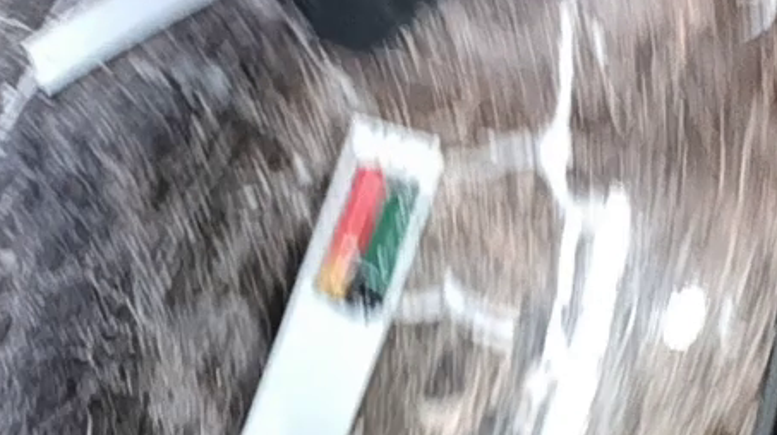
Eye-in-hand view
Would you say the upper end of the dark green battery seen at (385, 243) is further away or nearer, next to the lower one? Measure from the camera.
Further away.
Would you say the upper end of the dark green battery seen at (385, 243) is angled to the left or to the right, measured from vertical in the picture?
Right.
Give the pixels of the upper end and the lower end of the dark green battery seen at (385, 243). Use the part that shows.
(407, 181) and (362, 305)
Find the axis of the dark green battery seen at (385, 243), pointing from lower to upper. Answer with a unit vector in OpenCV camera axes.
x=0.32, y=-0.89, z=0.33
